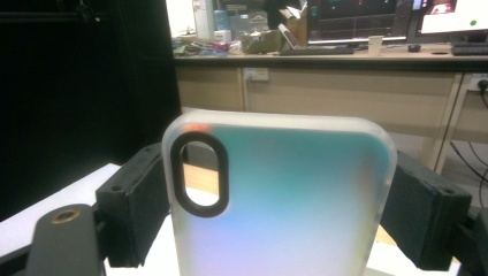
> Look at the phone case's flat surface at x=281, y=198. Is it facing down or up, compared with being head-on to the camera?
Down
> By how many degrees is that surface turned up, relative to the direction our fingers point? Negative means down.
-3
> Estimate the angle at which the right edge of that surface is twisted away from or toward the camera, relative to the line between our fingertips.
Toward the camera by 4 degrees
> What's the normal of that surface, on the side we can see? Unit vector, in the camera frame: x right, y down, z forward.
x=-0.07, y=0.36, z=-0.93
